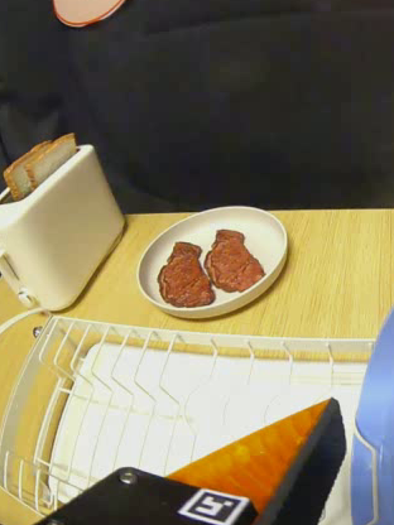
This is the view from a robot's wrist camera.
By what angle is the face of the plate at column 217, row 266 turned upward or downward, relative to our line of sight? 46 degrees up
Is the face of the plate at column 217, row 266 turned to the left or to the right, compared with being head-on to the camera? left
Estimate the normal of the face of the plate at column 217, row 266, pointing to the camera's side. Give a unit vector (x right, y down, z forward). (-0.27, -0.70, -0.66)
